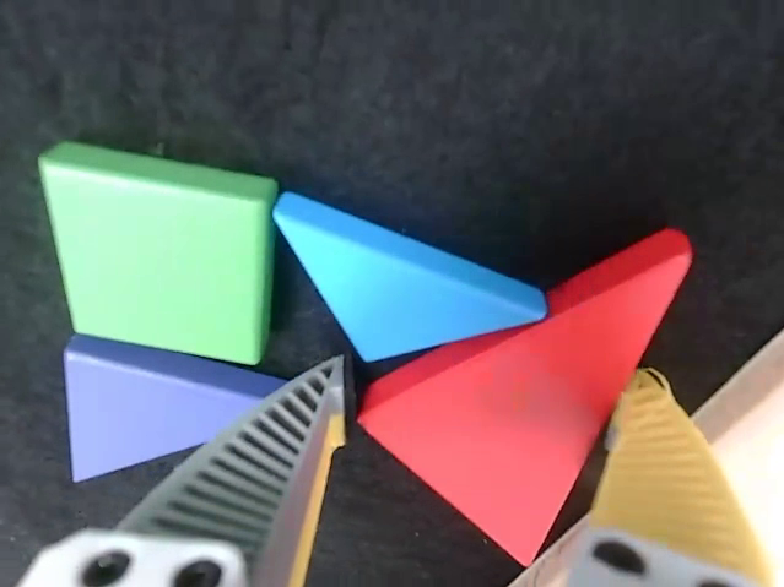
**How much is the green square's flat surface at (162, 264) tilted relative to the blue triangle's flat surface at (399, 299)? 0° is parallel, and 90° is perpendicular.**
4 degrees

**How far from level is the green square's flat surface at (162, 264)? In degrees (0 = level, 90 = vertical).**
2 degrees

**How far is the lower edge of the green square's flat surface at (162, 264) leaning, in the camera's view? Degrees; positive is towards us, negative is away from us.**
-37

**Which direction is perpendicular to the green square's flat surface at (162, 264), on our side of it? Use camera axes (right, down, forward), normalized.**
(-0.07, 0.60, -0.80)

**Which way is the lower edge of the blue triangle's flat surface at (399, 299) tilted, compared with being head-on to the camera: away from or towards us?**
away from us

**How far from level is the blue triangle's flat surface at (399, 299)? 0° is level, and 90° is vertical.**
6 degrees

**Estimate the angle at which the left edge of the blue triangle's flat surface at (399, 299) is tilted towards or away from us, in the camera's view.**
away from us by 5 degrees

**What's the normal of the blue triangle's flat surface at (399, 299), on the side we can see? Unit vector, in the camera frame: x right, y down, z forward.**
(-0.08, 0.65, -0.75)

